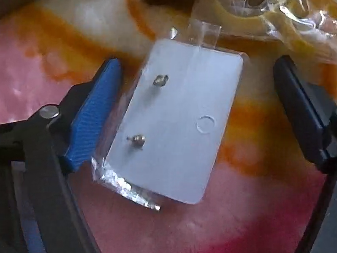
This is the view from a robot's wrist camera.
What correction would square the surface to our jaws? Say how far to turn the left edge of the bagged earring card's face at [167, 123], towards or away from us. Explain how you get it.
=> Normal (right, down, forward): x=-0.12, y=-0.14, z=-0.98
Line between the fingertips: x=1.00, y=0.03, z=-0.09
Result: turn it towards us by 2°
